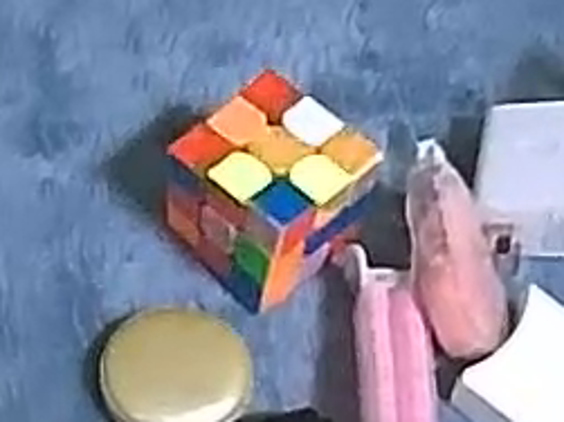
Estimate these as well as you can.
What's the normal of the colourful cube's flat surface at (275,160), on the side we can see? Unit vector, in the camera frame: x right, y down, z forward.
[0.15, -0.58, -0.80]

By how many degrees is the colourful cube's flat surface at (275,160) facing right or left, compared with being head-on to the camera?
Right by 10 deg.

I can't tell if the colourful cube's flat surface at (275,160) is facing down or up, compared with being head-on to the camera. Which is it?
Up.

